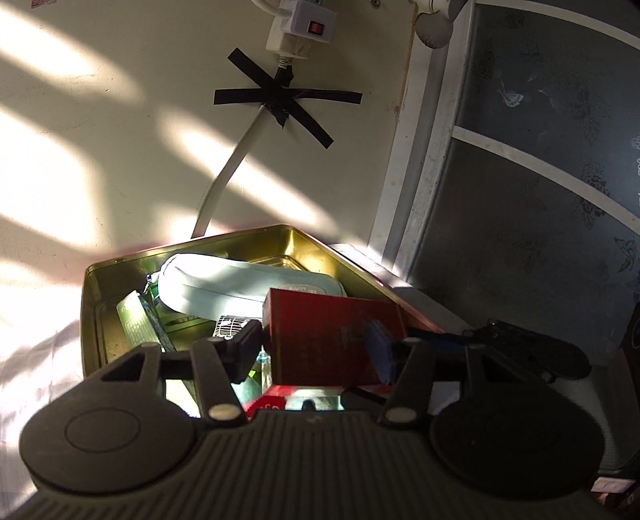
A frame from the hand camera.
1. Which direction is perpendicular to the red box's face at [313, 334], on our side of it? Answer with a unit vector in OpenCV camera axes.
[0.29, -0.59, -0.75]
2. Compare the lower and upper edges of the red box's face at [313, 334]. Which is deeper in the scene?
Upper.
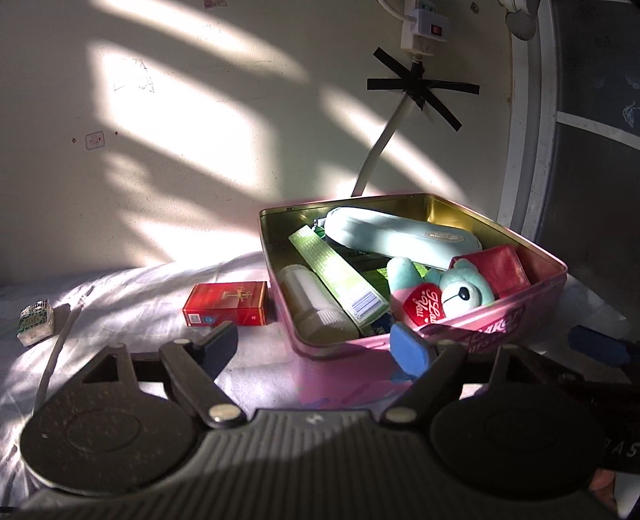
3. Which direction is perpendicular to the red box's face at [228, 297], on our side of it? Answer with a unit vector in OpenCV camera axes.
[-0.02, -0.89, -0.45]
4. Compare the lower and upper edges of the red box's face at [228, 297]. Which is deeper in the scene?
Upper.
